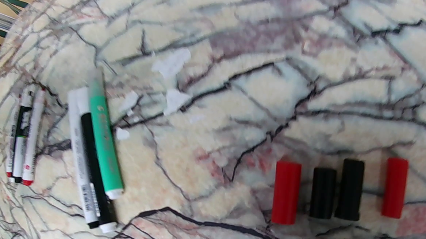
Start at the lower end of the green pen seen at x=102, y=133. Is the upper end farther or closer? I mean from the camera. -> Farther.
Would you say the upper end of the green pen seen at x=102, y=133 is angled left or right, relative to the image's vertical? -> Left.
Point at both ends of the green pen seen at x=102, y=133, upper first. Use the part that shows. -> x=94, y=67 and x=116, y=198
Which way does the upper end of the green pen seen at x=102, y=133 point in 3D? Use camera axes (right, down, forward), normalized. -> (-0.30, -0.88, 0.36)
